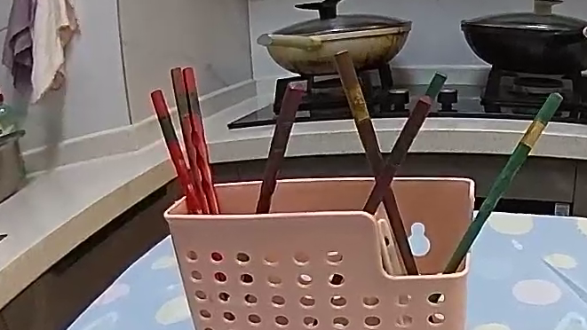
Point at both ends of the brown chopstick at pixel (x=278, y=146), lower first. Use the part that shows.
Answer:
(x=261, y=214) and (x=297, y=80)
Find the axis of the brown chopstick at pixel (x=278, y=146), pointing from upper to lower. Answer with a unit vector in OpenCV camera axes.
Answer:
(-0.20, 0.78, 0.59)
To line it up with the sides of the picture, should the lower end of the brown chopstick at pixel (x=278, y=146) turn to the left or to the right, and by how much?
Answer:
Turn it right by 15°.
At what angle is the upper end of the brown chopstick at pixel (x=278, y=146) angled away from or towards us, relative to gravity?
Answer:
Towards by 24°.
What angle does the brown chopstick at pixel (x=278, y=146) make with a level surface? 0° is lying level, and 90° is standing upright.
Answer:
62°.
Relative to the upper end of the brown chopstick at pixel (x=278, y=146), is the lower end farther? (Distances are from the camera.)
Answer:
Yep.
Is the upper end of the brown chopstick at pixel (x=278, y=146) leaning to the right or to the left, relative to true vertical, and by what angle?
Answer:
Right by 18°.
